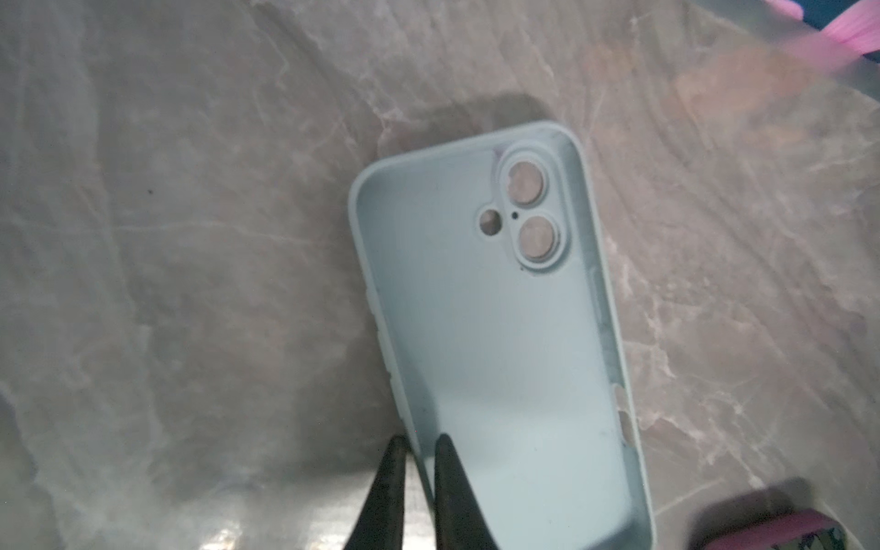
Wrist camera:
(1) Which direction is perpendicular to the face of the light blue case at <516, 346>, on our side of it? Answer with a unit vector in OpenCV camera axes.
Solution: (0.25, 0.03, -0.97)
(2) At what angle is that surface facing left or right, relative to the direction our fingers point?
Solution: 12° right
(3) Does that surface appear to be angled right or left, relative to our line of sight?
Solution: right
